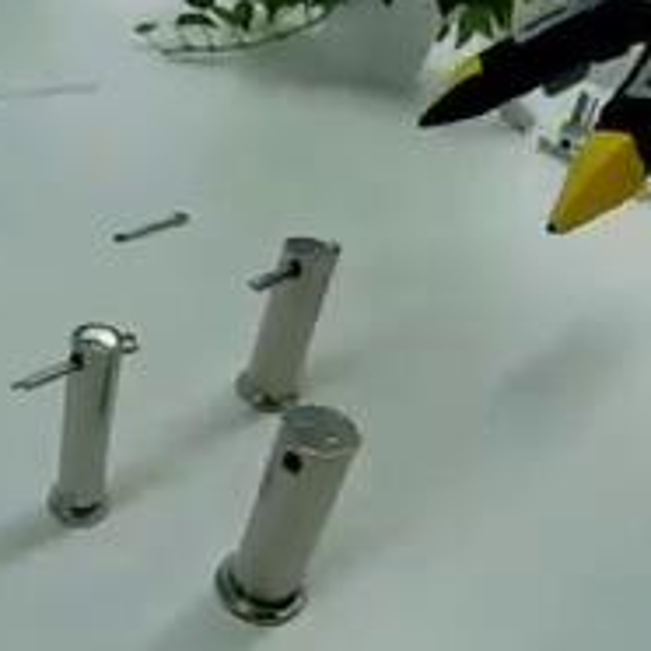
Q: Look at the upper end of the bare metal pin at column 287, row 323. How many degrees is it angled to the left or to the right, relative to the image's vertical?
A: right by 16 deg
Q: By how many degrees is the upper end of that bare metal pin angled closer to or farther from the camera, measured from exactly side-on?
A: closer by 32 deg
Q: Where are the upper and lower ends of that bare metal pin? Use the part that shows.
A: column 312, row 236 and column 262, row 409
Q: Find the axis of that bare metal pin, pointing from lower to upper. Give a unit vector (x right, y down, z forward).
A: (0.26, -0.82, -0.51)
